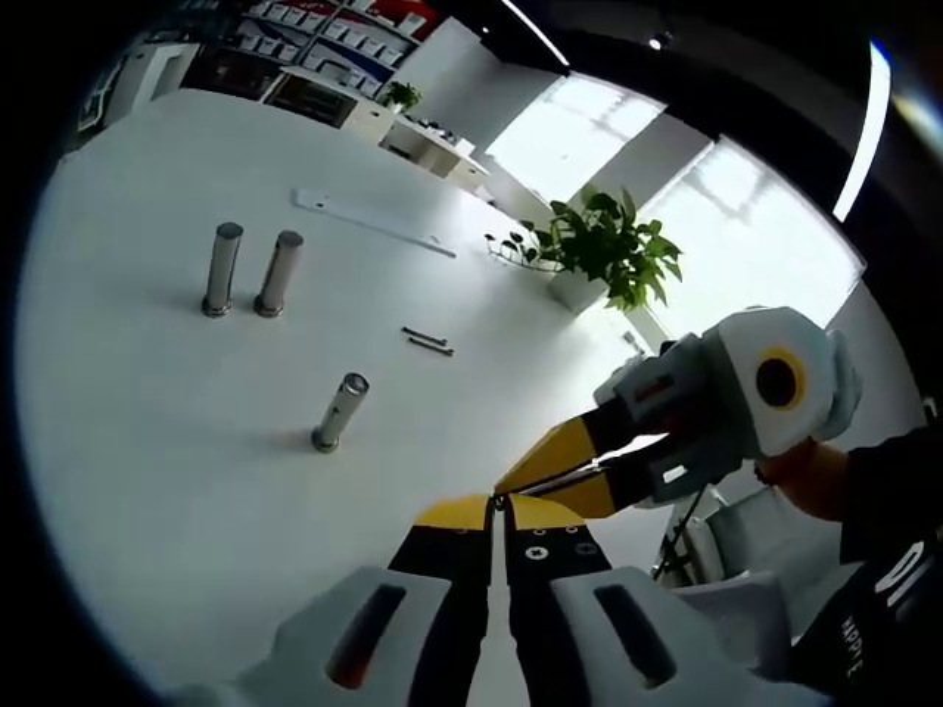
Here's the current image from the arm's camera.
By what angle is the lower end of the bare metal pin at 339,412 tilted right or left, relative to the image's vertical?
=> 30° left
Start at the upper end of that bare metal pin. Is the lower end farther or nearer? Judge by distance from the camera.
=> farther
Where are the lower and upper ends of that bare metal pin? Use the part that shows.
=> 318,450 and 361,375
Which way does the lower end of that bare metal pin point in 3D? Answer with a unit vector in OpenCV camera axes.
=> (-0.60, 0.64, 0.48)
